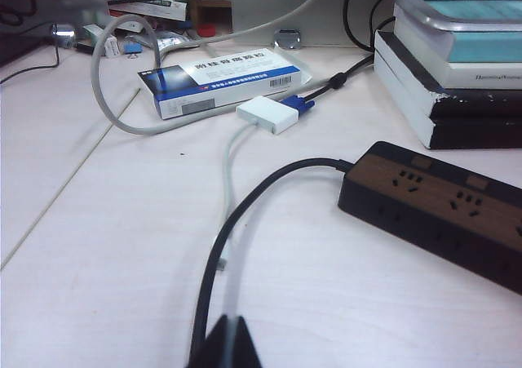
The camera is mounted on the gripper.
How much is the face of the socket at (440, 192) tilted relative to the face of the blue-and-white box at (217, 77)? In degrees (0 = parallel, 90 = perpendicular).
1 degree.
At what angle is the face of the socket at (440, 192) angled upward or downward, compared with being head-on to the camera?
51 degrees up.
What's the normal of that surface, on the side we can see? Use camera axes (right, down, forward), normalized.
(-0.02, -0.77, -0.64)
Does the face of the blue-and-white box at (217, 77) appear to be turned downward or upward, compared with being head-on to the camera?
Up.
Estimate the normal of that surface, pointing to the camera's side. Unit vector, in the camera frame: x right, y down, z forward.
(0.00, -0.77, -0.64)
